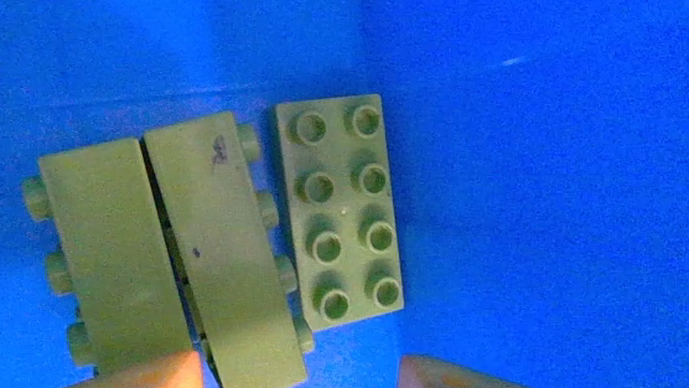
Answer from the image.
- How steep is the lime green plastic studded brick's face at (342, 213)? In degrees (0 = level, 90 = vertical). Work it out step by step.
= Normal (right, down, forward): (0.39, 0.07, -0.92)
Up: (0.41, 0.06, -0.91)
Result: 1 deg
